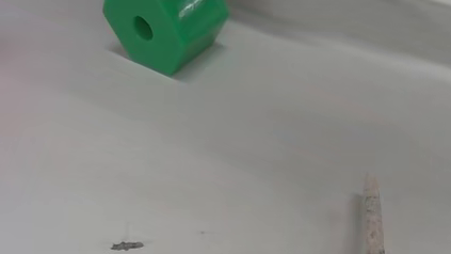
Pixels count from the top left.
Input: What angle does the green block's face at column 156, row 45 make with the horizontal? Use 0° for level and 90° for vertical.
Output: 89°.
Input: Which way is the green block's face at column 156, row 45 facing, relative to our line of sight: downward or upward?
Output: Down.
